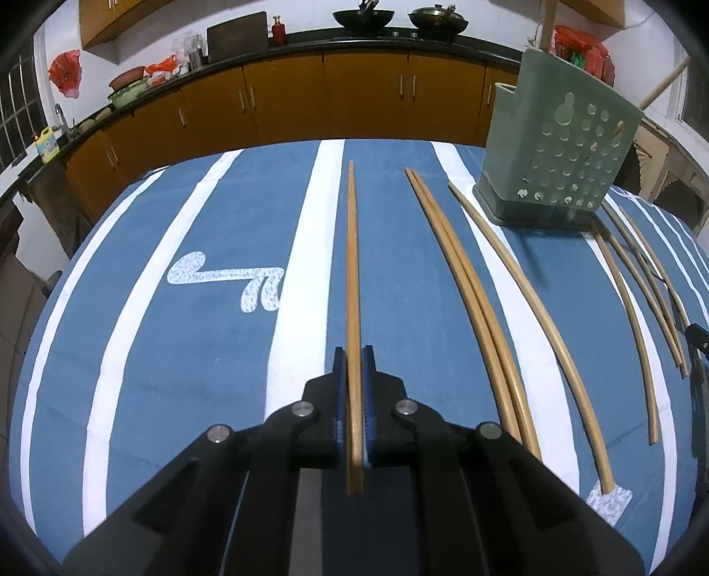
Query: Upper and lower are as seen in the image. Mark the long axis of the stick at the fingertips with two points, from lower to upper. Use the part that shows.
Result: (x=357, y=495) and (x=351, y=161)
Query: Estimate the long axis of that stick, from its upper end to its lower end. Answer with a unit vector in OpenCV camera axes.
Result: (0.02, 0.77, -0.64)
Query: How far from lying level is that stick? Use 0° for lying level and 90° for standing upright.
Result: 2°
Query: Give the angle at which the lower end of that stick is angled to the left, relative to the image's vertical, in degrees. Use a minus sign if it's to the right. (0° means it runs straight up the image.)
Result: -1
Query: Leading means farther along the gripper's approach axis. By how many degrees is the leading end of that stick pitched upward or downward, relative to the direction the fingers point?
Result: 35° up
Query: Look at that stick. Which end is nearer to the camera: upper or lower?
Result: lower
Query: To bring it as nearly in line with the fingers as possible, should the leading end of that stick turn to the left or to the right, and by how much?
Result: turn it 1° right
